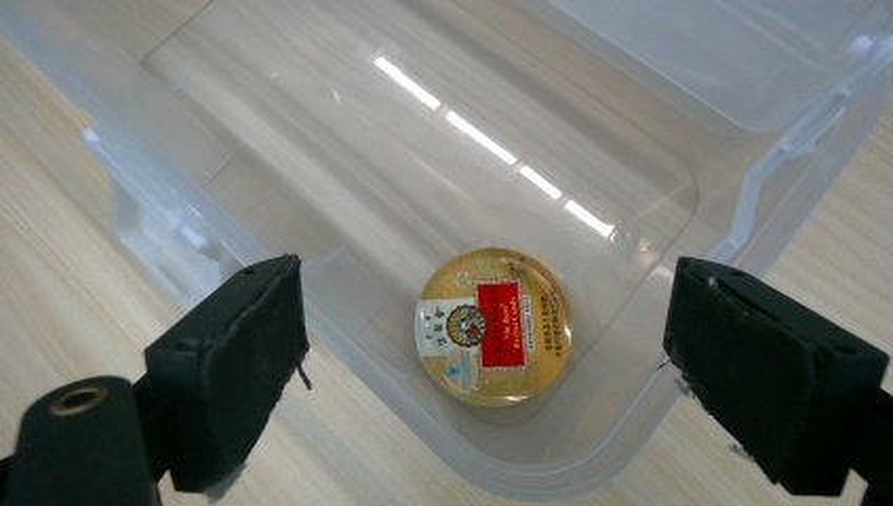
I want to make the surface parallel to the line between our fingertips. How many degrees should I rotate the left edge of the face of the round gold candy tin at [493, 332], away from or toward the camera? Turn it toward the camera by 1°
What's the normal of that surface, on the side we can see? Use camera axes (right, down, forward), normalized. [-0.01, -0.25, -0.97]
